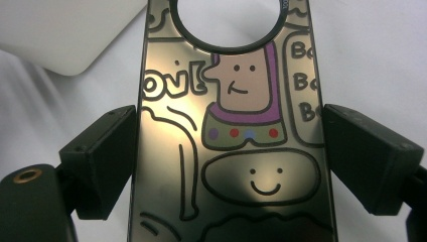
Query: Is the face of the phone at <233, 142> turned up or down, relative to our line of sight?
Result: up
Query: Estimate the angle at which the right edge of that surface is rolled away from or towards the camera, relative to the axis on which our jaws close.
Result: 2 deg towards the camera
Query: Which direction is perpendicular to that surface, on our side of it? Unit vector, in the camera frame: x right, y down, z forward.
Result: x=-0.02, y=-0.24, z=-0.97
